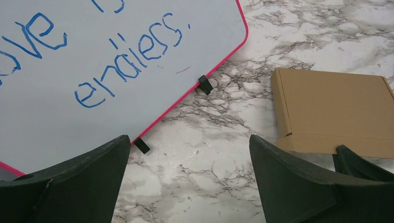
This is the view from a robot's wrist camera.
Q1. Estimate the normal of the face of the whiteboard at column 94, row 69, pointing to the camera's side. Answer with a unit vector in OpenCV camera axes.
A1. (0.52, 0.30, -0.80)

